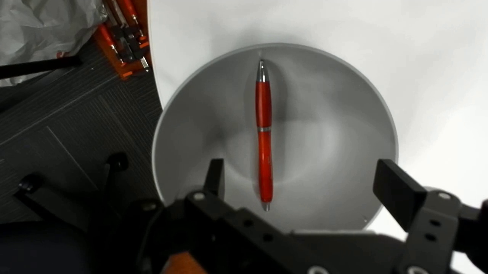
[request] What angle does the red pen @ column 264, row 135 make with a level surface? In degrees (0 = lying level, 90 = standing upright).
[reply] 5°
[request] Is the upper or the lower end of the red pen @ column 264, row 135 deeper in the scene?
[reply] the lower end
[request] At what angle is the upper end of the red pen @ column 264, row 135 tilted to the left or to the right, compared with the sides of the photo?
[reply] to the left by 2°
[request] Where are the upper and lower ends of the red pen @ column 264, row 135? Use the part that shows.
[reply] column 261, row 60 and column 266, row 211
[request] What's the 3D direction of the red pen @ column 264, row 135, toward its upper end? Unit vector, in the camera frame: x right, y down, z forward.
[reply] (-0.06, -0.90, -0.43)
